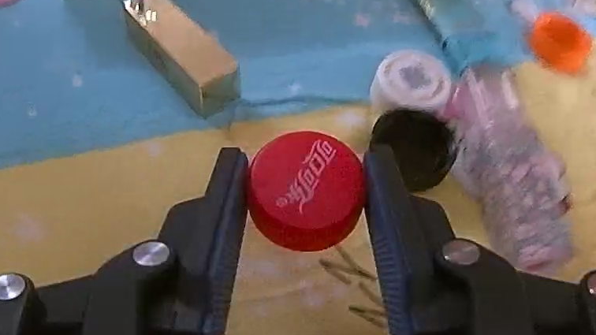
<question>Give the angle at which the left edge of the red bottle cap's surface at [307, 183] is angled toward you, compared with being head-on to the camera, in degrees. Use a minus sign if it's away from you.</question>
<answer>3</answer>
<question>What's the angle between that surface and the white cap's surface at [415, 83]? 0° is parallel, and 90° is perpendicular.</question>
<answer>3°</answer>
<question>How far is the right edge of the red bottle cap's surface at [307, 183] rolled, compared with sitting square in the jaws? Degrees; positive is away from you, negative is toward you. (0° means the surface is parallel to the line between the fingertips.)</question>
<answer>2</answer>
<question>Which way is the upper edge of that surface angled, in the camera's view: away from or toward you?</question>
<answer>away from me</answer>
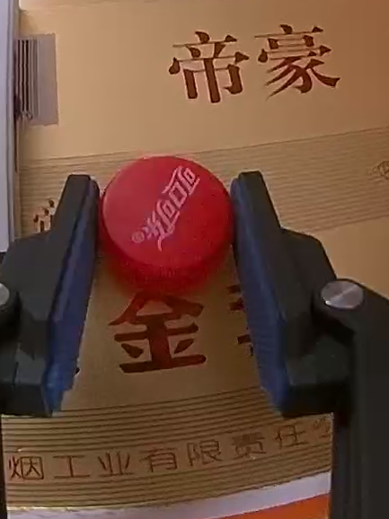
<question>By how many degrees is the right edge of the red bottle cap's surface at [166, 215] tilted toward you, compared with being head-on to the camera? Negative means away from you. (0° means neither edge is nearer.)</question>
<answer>0</answer>
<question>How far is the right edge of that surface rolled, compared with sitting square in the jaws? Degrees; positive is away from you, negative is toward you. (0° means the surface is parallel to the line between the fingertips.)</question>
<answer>0</answer>
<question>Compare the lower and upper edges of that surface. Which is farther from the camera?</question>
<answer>the upper edge</answer>
